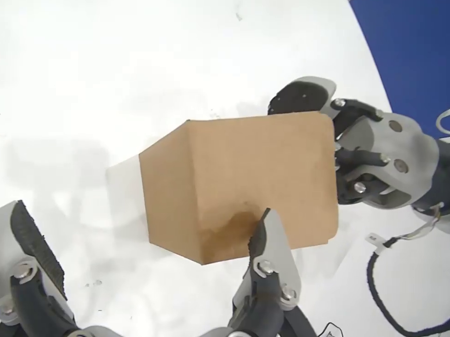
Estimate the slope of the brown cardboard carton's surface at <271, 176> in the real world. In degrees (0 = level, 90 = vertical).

11 degrees.

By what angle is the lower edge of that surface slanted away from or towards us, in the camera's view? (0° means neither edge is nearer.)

4 degrees towards.

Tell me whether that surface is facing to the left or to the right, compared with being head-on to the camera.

Right.

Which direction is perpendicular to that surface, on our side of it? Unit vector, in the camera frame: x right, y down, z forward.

(0.50, -0.10, -0.86)

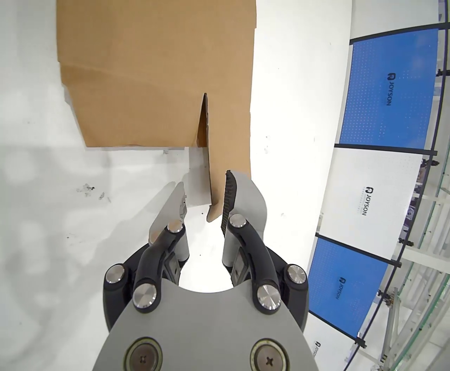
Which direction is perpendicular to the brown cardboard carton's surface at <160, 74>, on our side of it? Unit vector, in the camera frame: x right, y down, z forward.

(0.69, 0.22, -0.69)

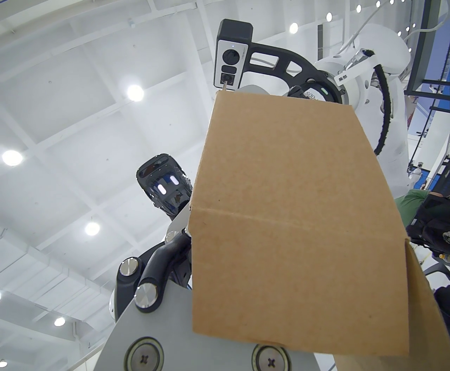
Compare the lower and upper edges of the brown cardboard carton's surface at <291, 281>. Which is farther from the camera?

Lower.

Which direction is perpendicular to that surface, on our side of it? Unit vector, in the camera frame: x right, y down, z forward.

(0.01, 0.08, -1.00)

